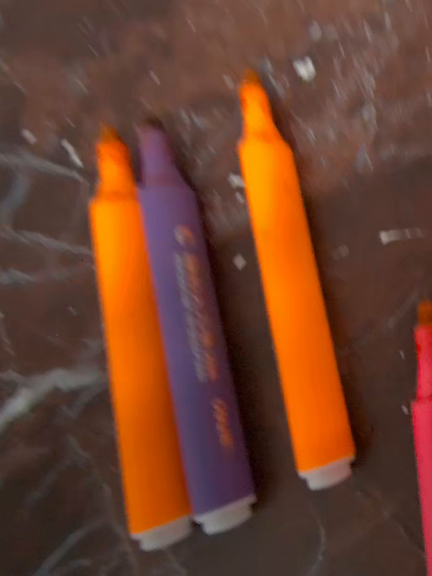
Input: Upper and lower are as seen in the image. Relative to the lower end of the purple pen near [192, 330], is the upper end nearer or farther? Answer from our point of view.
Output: Farther.
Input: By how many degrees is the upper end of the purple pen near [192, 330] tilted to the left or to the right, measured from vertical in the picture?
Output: 11° to the left.
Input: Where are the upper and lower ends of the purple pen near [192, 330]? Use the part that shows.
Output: [153, 126] and [231, 528]
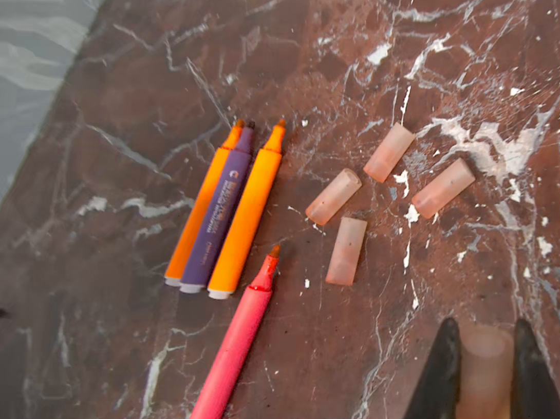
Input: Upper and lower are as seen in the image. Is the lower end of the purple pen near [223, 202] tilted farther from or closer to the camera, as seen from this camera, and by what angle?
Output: 2° closer to the camera.
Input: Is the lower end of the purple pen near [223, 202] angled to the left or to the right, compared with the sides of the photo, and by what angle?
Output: 20° to the left.
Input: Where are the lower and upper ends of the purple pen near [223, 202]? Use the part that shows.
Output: [191, 292] and [252, 122]
